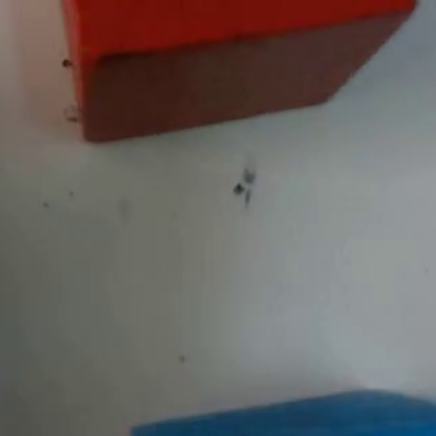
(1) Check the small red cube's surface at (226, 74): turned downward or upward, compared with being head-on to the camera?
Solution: downward
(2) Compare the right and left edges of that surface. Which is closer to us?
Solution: the left edge
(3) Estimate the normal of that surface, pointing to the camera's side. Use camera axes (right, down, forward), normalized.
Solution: [0.14, 0.98, -0.15]
